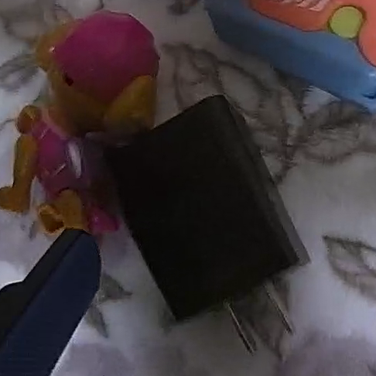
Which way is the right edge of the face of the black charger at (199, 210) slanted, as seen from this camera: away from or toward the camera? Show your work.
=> Normal (right, down, forward): [-0.41, -0.10, -0.91]
Result: toward
